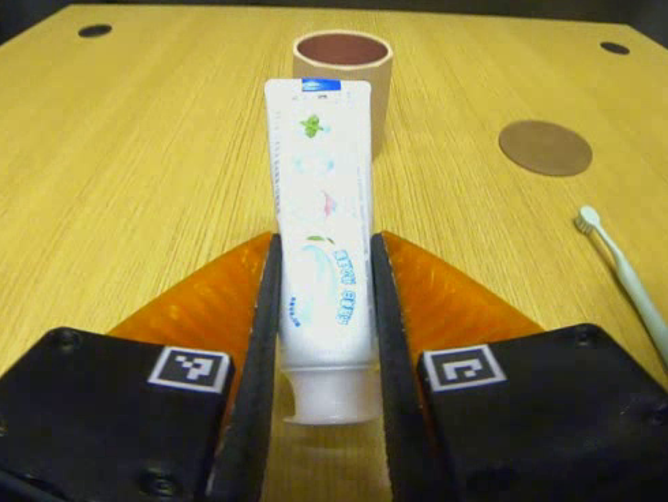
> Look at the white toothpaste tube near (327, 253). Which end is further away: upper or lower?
the lower end
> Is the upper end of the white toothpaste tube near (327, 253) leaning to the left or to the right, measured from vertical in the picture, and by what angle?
2° to the left
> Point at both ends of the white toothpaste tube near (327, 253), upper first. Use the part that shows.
(322, 78) and (333, 423)
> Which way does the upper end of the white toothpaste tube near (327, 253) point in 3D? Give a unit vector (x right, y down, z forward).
[-0.03, -0.99, -0.14]
